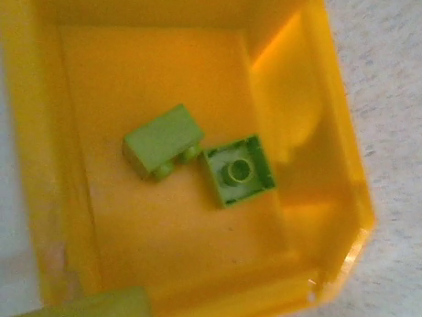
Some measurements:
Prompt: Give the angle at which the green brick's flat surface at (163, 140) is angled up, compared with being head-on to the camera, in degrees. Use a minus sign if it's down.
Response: 12

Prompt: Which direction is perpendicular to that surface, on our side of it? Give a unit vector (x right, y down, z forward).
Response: x=0.21, y=-0.16, z=-0.96

